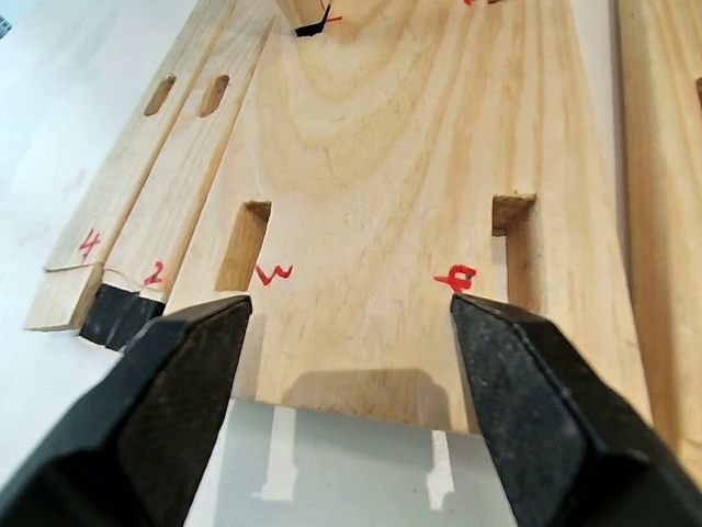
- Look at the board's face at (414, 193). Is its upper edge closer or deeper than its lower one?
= deeper
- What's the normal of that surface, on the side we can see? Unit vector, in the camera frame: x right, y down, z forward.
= [-0.23, -0.42, -0.88]
